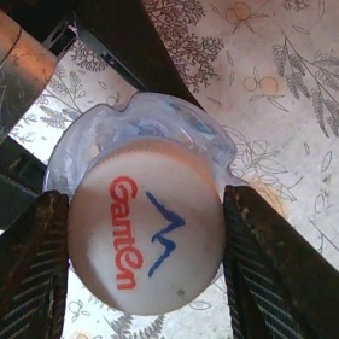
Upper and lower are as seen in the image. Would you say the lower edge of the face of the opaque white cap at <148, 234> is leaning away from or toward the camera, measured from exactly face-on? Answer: Away from the camera
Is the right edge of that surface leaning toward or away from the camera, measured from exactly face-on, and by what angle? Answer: 0°
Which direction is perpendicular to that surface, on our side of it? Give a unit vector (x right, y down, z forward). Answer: [0.04, 0.26, -0.97]
